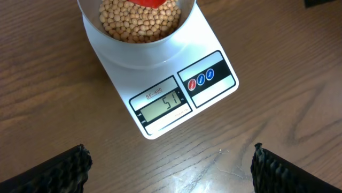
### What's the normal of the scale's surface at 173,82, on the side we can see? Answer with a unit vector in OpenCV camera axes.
x=0.13, y=0.01, z=-0.99

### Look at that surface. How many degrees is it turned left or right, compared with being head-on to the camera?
right by 9°

